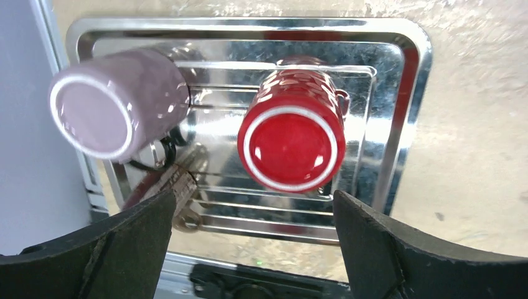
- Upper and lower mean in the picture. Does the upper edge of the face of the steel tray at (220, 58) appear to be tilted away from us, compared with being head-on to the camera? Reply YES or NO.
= NO
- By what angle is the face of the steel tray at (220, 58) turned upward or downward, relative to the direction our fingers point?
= 20 degrees upward
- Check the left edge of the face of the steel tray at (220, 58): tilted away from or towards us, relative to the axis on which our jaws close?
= away from us
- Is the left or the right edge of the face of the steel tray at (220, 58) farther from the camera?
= the left edge
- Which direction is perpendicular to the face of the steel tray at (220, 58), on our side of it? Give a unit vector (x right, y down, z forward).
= (-0.17, 0.45, -0.88)
